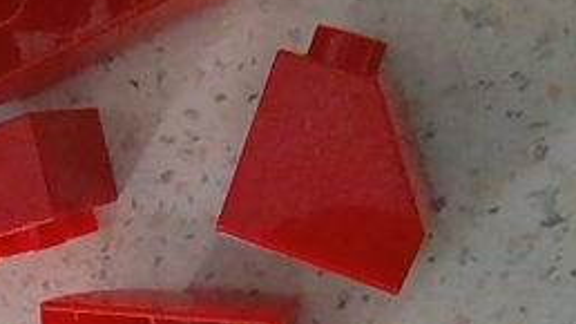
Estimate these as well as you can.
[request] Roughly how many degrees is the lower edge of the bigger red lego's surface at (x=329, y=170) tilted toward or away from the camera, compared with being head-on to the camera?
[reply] Away from the camera by 2 degrees
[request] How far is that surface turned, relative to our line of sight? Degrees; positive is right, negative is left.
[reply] -7
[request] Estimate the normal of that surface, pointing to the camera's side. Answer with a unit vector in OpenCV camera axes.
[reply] [-0.17, 0.02, -0.99]
